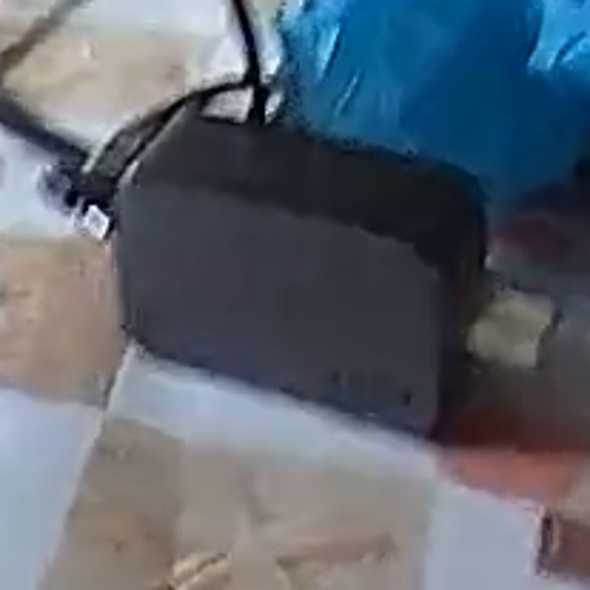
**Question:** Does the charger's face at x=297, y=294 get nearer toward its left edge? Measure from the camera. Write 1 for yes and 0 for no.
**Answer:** 0

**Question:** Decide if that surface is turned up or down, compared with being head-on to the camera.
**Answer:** down

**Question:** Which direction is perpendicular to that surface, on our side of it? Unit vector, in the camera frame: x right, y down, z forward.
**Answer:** (-0.32, 0.38, -0.87)

